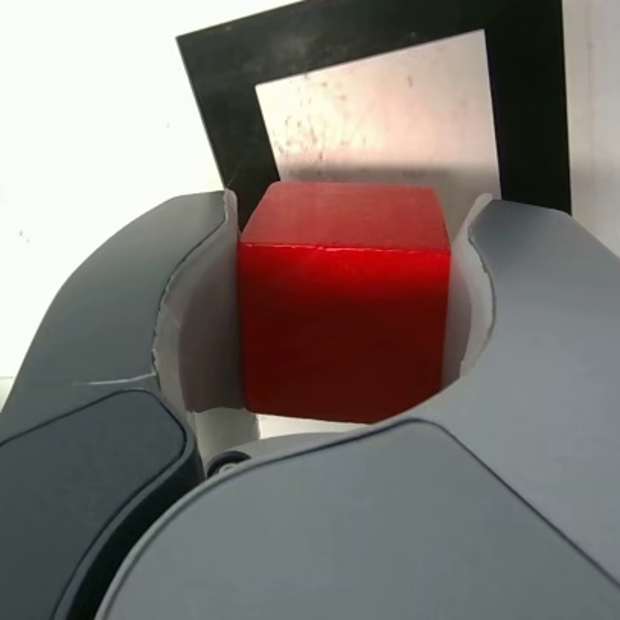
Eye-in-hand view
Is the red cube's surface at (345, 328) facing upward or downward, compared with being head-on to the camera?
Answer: Downward.
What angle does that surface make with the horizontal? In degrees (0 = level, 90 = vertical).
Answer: 10°.
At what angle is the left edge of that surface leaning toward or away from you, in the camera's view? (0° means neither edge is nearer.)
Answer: Away from me by 5°.
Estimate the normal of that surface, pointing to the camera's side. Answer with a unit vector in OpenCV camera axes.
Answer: (-0.13, 0.42, -0.90)
